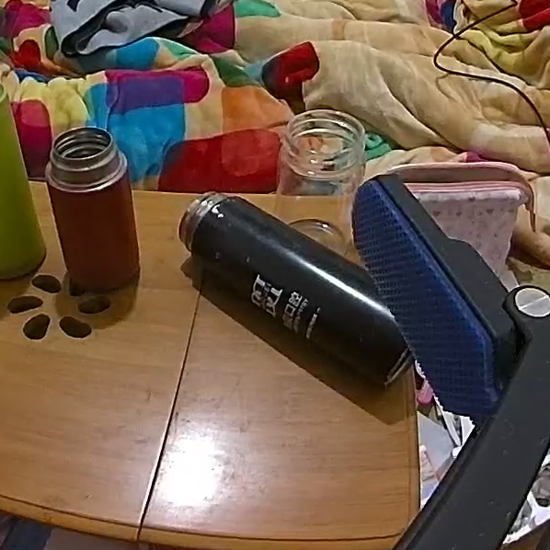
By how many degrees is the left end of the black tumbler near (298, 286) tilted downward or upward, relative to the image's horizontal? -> 35 degrees upward
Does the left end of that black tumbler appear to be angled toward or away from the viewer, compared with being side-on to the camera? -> away from the viewer
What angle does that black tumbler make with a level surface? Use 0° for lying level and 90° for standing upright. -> 1 degree
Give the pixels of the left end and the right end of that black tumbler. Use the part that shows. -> (189, 206) and (409, 362)
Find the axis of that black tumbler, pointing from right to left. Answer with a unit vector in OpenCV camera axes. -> (-0.73, -0.55, 0.40)
